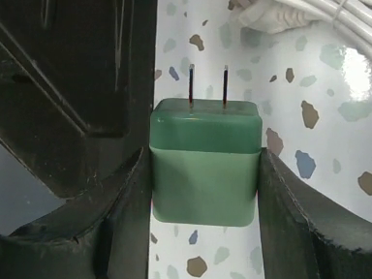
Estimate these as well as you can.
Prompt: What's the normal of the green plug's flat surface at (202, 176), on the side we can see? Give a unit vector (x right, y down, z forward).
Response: [-0.11, 0.40, -0.91]

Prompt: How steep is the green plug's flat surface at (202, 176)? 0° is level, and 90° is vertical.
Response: 44 deg

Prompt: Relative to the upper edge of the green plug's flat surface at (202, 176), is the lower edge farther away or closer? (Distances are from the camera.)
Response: Farther away

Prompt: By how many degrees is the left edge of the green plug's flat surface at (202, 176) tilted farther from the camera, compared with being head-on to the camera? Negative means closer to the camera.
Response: 4

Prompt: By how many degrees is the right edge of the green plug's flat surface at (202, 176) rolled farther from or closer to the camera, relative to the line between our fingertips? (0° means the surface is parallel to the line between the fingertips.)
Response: 3 deg closer to the camera

